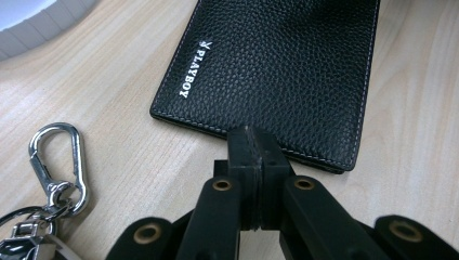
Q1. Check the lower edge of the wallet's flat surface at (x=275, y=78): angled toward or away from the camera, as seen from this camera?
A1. Toward the camera

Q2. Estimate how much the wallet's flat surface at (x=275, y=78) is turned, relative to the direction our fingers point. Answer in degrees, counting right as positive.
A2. 0

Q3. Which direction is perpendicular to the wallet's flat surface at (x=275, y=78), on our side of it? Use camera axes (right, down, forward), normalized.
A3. x=0.00, y=-0.32, z=-0.95

